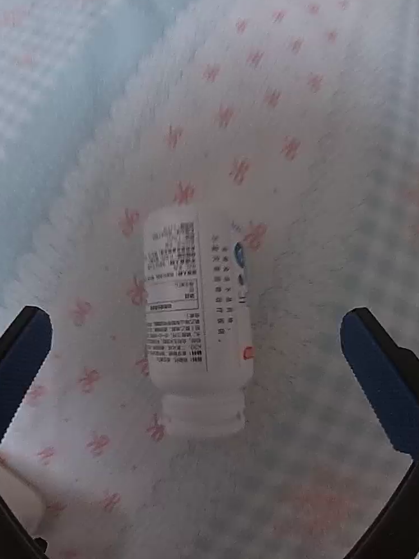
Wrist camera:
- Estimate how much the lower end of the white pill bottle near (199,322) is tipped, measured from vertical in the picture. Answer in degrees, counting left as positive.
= -6
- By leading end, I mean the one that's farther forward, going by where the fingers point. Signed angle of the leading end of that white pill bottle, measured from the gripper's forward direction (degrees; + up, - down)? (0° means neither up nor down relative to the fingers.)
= 58
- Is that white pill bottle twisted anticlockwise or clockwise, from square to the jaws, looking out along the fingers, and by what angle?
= 7 deg anticlockwise
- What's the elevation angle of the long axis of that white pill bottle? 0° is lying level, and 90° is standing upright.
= 3 deg
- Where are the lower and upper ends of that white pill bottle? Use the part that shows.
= (211,437) and (186,204)
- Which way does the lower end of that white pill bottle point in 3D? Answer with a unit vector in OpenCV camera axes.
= x=0.11, y=0.99, z=-0.10
